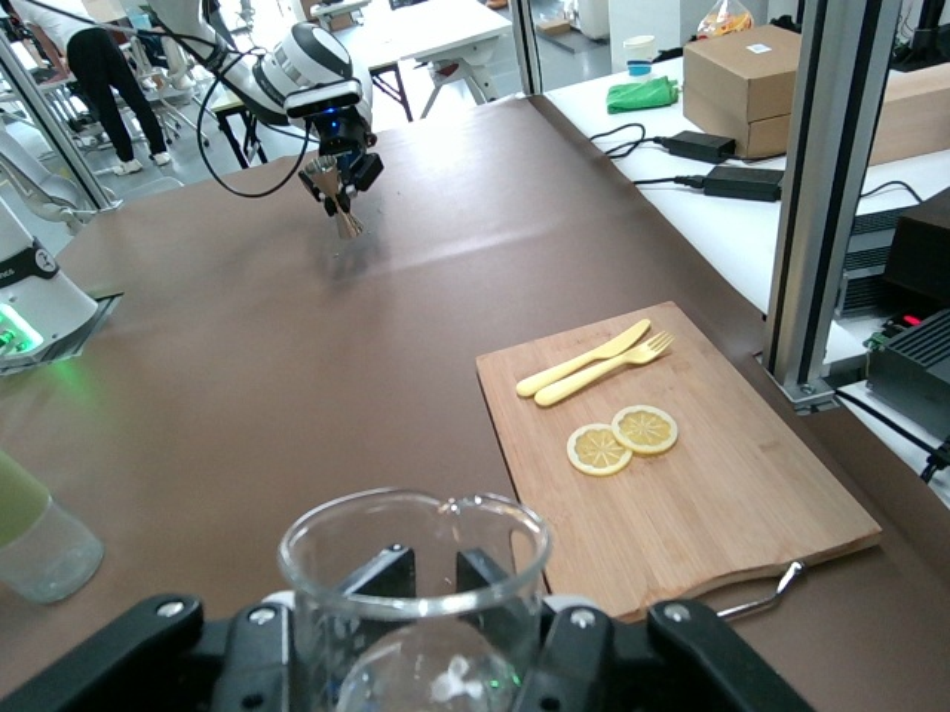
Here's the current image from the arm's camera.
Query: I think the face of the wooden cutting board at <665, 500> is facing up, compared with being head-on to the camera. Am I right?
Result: Yes.
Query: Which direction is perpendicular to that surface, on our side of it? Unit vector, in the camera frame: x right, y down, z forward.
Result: [-0.20, -0.76, -0.62]
